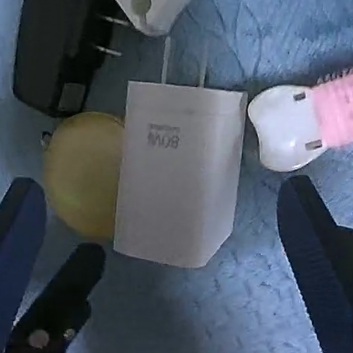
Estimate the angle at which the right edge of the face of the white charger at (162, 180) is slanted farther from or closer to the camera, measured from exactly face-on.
Closer to the camera by 19°
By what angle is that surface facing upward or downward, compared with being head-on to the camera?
Downward by 9°
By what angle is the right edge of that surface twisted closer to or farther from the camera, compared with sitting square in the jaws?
Closer to the camera by 19°
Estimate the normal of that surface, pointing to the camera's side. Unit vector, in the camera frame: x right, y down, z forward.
[-0.29, 0.15, -0.94]
